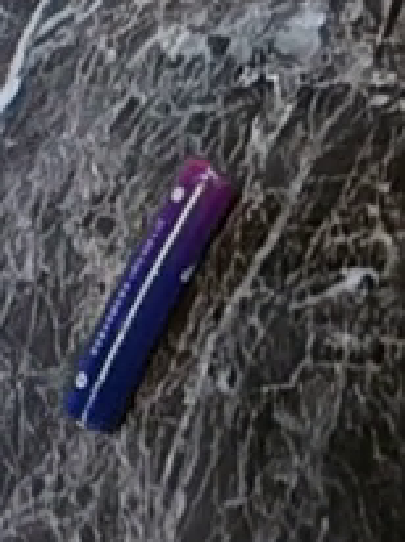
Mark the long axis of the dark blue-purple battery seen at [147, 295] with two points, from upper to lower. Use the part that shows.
[215, 169] and [87, 427]
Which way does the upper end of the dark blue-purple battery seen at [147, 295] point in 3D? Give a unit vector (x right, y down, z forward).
x=0.48, y=-0.88, z=0.02
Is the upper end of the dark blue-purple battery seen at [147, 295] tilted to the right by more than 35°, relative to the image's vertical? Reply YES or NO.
NO
